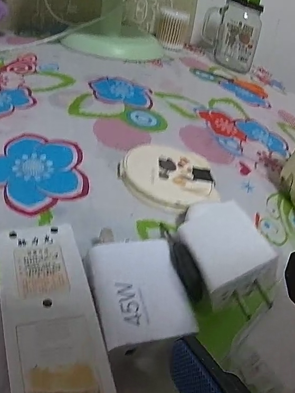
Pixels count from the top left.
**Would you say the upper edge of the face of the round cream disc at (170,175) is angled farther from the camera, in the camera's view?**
Yes

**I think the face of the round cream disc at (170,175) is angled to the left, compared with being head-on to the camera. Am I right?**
No

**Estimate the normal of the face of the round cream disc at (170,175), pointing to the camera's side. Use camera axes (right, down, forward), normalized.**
[0.23, -0.71, -0.66]

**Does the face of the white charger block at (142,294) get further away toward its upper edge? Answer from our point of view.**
Yes

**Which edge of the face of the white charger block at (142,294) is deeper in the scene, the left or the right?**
The right edge

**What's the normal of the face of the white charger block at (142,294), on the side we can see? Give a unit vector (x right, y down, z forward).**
[0.24, -0.72, -0.65]

